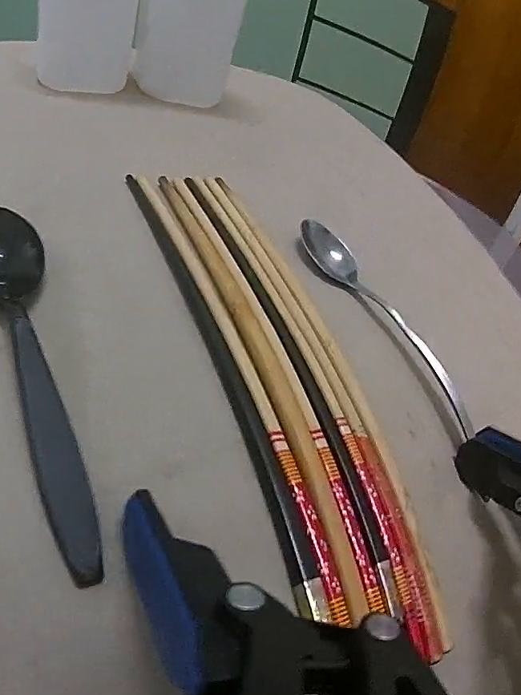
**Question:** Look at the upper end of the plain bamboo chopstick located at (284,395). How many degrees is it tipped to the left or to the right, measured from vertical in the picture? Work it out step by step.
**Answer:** Ends: upper (171,182); lower (359,622)
Result: 23 deg to the left

